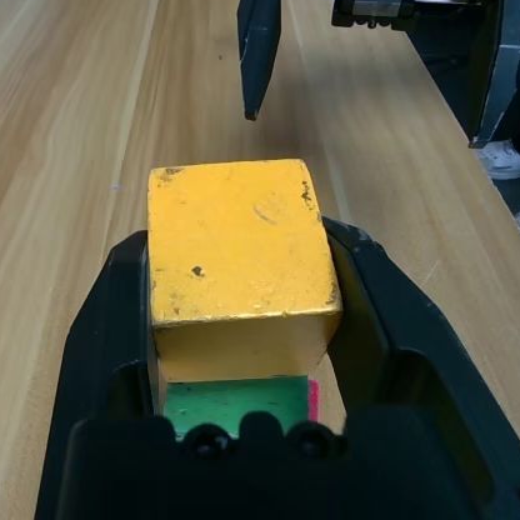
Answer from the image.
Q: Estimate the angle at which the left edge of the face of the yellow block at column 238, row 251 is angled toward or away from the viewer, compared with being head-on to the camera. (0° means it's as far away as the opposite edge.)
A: toward the viewer by 4°
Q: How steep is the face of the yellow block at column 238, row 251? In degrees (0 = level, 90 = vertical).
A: 9°
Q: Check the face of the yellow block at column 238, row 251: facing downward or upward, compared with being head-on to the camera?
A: upward
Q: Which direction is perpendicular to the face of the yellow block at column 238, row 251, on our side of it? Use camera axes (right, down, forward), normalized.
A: [0.09, -0.52, -0.85]
